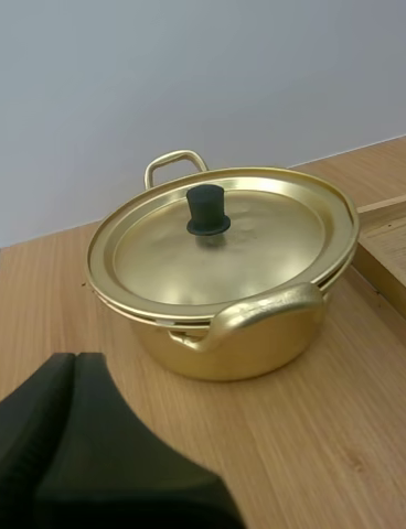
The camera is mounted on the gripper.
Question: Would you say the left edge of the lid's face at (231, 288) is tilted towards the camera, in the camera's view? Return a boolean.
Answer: False

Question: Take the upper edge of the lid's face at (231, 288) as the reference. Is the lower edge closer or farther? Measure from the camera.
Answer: Closer.

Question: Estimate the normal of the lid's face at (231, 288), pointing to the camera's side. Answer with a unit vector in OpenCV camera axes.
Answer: x=-0.16, y=-0.80, z=-0.58

